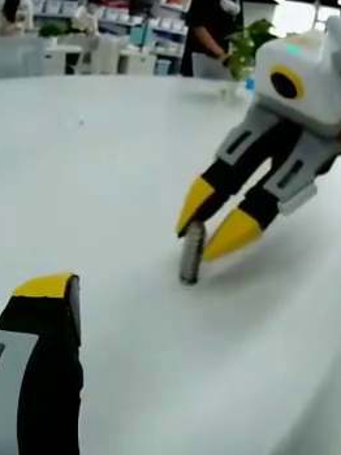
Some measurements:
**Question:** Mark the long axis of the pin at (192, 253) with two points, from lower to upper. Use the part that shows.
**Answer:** (185, 284) and (200, 221)

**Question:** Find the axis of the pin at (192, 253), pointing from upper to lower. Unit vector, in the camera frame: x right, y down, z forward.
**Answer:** x=-0.15, y=0.81, z=0.56

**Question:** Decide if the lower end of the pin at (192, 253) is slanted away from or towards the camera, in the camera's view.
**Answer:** away from the camera

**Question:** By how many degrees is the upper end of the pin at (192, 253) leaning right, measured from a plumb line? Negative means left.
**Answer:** 2

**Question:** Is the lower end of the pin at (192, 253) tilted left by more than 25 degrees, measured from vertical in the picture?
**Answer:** nope

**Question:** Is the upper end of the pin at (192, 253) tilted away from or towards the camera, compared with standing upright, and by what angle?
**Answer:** 4 degrees away from the camera

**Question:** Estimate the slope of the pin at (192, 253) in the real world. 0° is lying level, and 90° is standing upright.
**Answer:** 85 degrees

